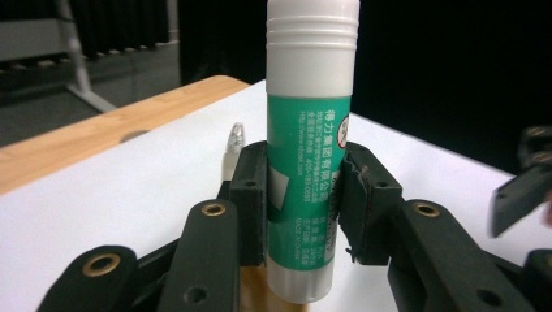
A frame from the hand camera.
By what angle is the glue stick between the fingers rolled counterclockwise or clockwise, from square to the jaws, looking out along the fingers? 4 degrees CW
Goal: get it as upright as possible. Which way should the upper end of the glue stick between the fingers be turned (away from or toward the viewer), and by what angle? turn it 22 degrees toward the viewer
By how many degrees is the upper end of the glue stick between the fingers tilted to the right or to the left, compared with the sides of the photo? 5 degrees right
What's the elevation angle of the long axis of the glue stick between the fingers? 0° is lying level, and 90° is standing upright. 66 degrees
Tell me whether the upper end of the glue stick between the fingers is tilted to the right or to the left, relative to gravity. left
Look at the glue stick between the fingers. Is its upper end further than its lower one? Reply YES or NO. NO
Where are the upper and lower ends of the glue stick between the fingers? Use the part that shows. (x=319, y=0) and (x=292, y=302)
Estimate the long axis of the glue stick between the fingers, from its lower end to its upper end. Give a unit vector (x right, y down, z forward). x=0.06, y=-0.97, z=-0.23
